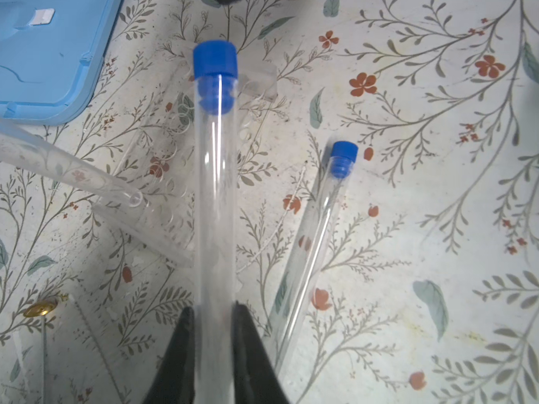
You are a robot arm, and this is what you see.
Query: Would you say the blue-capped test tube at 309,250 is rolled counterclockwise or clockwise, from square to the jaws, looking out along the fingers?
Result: Clockwise.
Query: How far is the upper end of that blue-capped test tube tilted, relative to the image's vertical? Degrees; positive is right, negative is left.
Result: 19
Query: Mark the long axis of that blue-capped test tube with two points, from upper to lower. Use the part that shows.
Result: 346,141 and 268,369
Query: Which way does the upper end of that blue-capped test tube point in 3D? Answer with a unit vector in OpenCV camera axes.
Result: x=0.38, y=-0.91, z=0.17
